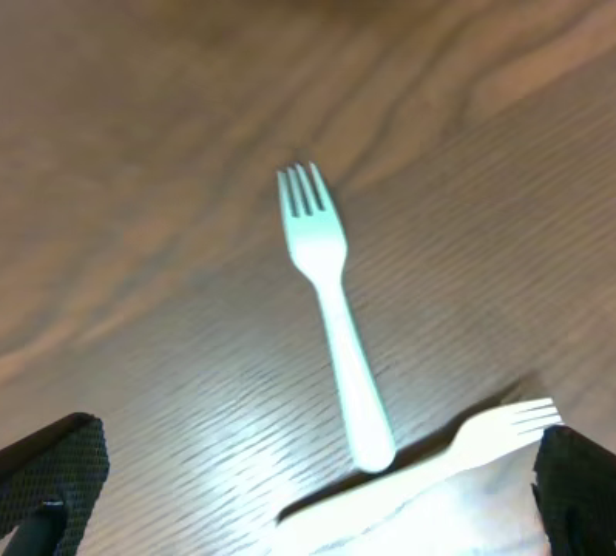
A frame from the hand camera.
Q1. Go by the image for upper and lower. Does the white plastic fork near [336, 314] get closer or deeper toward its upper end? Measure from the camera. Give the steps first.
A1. Ends: upper [295, 164]; lower [379, 471]
Axis, lower to upper (right, down, forward): [-0.27, -0.94, -0.21]
Result: closer

